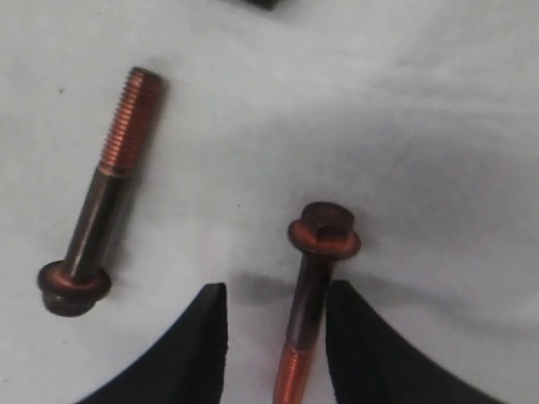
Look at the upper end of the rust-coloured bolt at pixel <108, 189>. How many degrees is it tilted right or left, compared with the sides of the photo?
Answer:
Right by 19°
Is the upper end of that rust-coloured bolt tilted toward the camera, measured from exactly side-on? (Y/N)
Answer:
Y
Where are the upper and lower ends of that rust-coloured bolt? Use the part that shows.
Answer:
<148, 71> and <64, 316>
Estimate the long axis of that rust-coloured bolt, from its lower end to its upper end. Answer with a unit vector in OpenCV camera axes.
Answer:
(0.39, -0.88, -0.26)
